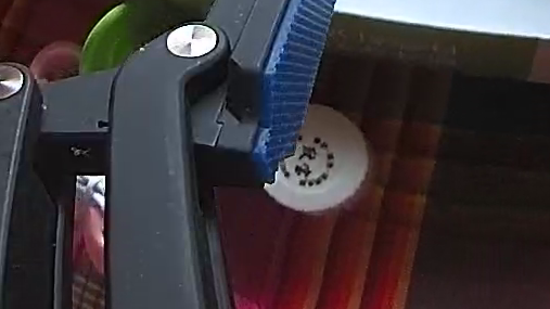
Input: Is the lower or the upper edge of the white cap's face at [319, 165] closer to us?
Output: Lower
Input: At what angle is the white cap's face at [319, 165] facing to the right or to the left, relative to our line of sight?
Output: 10 degrees left
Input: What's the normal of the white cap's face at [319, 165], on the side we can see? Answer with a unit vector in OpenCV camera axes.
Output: x=-0.23, y=-0.19, z=-0.95
